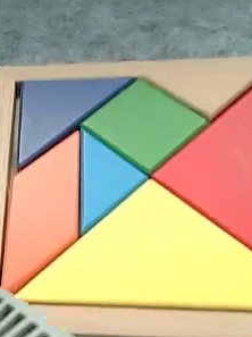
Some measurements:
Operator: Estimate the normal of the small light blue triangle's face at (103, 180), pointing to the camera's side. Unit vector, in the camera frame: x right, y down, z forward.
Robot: [0.06, -0.58, -0.81]
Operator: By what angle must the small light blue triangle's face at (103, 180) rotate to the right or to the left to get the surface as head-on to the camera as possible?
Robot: Turn it to the left by 2°
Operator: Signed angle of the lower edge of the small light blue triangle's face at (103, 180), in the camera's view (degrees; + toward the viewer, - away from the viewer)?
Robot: 34
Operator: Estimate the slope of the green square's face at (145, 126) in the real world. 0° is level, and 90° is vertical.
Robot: 2°
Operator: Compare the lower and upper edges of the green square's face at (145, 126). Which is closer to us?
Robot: The lower edge
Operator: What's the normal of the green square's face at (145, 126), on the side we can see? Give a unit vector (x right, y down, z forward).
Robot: [0.07, -0.61, -0.79]
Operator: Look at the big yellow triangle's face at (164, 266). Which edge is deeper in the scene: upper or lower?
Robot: The upper edge
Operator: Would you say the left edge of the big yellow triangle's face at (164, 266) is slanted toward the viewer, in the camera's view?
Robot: Yes
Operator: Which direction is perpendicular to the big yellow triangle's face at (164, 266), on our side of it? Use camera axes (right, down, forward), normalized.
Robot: [0.07, -0.58, -0.81]
